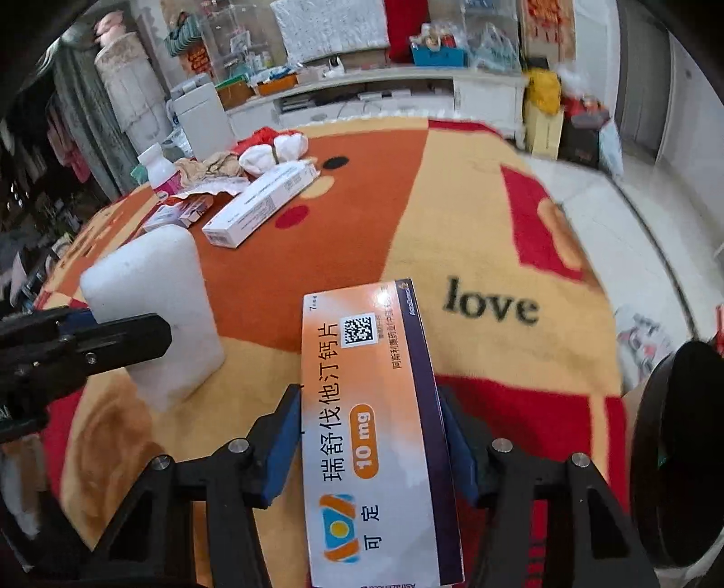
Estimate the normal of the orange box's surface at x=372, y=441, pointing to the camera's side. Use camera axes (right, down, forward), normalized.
(-0.18, -0.63, -0.75)

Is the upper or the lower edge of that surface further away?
upper

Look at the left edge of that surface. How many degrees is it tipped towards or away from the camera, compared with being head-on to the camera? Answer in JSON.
{"direction": "away", "degrees": 9}

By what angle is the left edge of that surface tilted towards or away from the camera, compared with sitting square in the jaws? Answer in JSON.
{"direction": "away", "degrees": 10}

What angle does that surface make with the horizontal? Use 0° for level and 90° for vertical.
2 deg

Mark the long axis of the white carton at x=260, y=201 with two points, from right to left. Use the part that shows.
x=311, y=161 and x=212, y=245

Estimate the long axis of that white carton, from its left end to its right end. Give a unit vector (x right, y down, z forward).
(0.47, -0.72, 0.51)

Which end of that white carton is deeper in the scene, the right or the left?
right

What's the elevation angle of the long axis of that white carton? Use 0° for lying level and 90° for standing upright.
2 deg

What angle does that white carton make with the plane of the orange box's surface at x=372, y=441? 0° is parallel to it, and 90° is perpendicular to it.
1 deg

